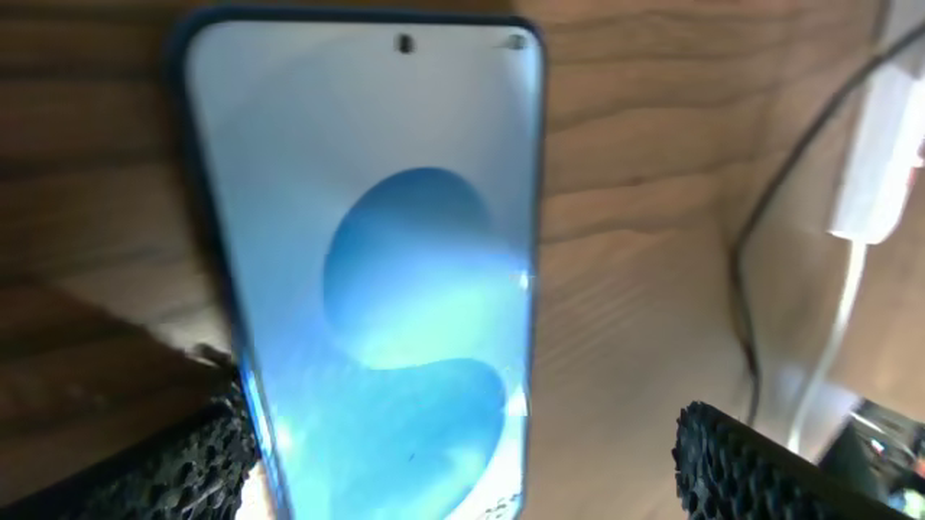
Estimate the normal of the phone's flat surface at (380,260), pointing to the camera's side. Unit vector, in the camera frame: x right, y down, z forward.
(0.59, 0.27, -0.76)
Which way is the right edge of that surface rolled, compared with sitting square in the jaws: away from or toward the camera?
Away from the camera.
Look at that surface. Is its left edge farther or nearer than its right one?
Nearer.
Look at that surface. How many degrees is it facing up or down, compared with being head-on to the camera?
Down by 18 degrees.
